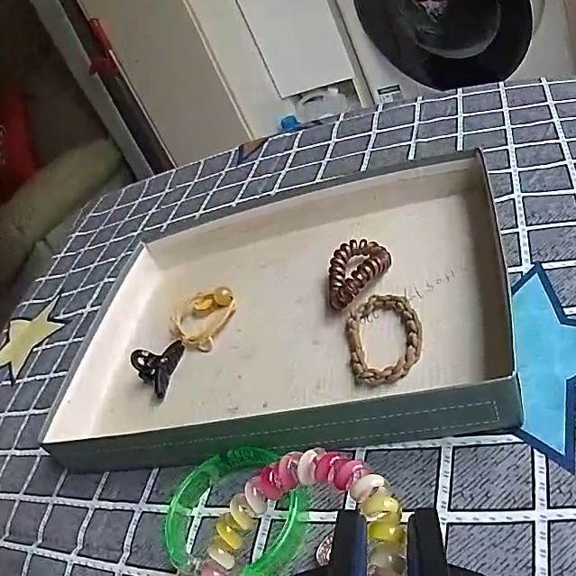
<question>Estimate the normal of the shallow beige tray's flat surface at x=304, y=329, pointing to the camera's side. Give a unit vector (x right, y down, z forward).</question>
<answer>(-0.41, -0.72, -0.56)</answer>
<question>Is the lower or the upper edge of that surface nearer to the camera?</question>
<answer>lower</answer>
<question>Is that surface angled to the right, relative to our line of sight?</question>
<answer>no</answer>
